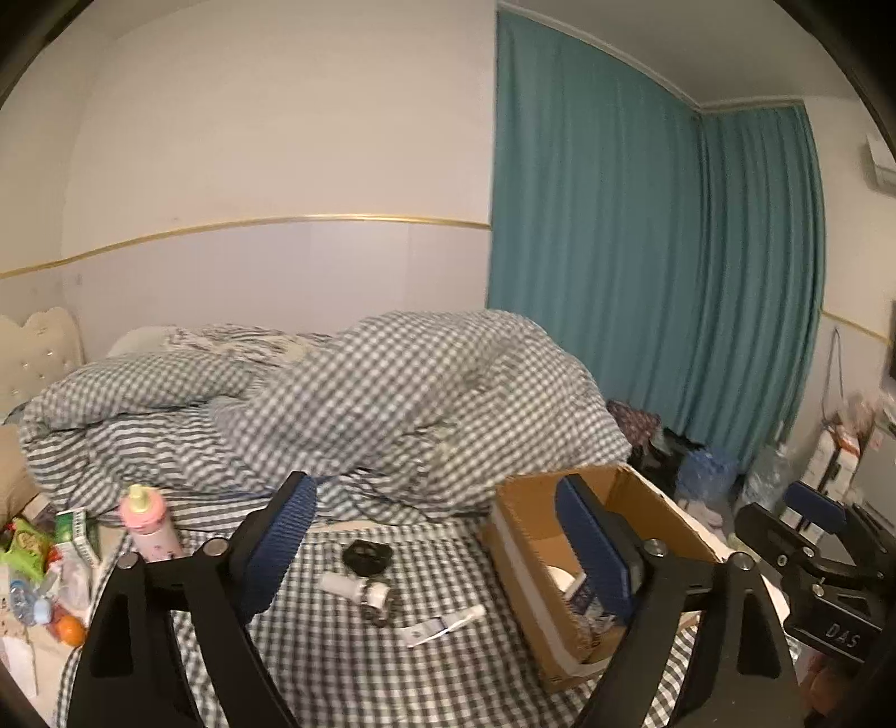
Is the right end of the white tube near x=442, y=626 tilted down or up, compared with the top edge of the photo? Up
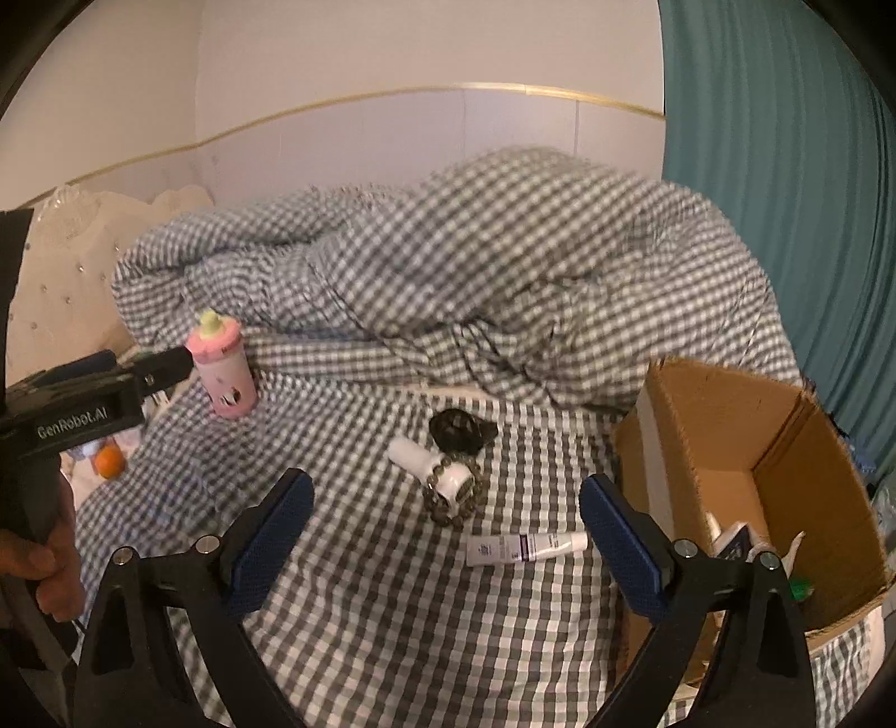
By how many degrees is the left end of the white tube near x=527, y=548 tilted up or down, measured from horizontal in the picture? 5 degrees down
